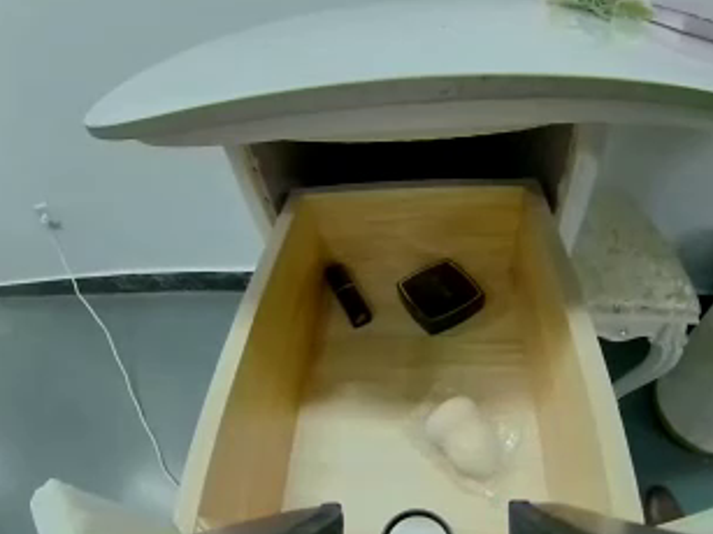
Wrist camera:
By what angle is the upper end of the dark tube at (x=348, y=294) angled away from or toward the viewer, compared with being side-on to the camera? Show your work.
Ends: upper (x=330, y=263); lower (x=365, y=324)
Axis, lower to upper (right, down, forward): (-0.42, -0.69, 0.59)
Result: 33° away.
